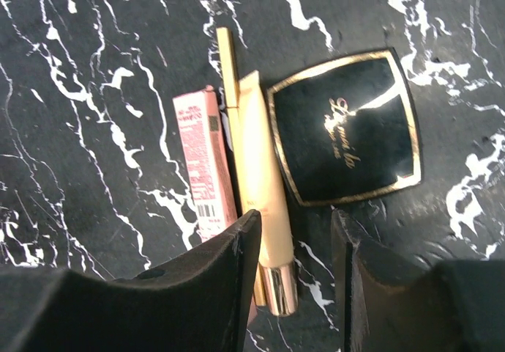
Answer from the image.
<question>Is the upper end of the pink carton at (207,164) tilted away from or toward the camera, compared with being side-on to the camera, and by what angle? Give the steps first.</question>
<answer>Ends: upper (191,87); lower (222,237)
Axis, lower to upper (right, down, forward): x=-0.18, y=-0.98, z=-0.08
Result: Toward the camera by 1°</answer>
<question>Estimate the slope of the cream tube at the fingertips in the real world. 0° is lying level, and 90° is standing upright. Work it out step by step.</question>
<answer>Ends: upper (244,72); lower (289,315)
Axis, lower to upper (right, down, forward): x=-0.18, y=-0.98, z=-0.10
Up: x=-0.37, y=0.17, z=-0.91
Result: 1°</answer>
